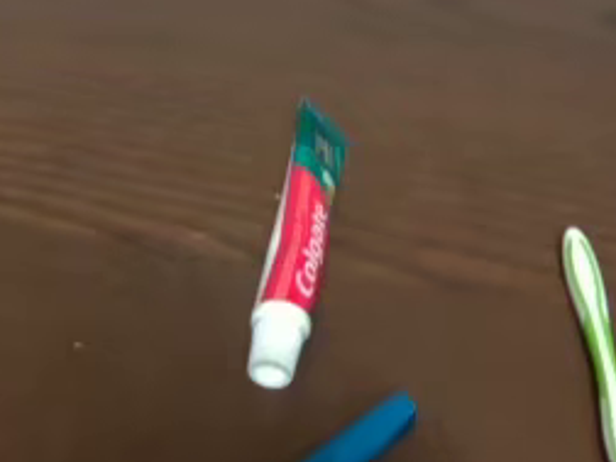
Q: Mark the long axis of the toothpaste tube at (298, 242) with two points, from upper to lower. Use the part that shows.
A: (328, 106) and (267, 387)
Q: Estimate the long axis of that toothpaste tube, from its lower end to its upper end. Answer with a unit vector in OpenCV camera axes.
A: [0.15, -0.69, 0.70]
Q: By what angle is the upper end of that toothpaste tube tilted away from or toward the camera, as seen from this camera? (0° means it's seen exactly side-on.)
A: away by 46 deg
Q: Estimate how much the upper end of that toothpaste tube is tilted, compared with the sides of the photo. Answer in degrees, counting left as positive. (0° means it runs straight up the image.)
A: -12
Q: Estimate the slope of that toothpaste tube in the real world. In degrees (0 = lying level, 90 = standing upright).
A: 0 deg
